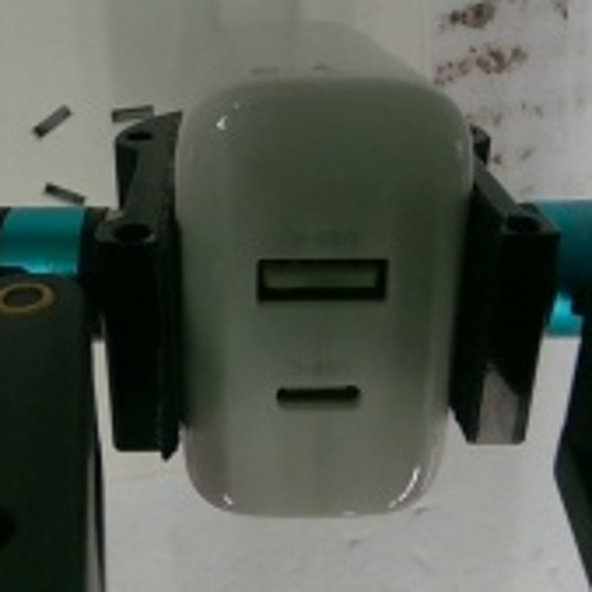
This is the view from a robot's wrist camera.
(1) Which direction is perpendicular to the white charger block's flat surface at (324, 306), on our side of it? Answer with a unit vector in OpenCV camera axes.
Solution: x=0.12, y=0.43, z=-0.89
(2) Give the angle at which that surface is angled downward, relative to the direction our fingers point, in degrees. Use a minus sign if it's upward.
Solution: -1
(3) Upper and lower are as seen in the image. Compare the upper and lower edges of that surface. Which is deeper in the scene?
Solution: Lower.
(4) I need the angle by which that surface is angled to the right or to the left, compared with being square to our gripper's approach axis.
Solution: Right by 1°.
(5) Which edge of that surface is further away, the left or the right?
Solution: Right.
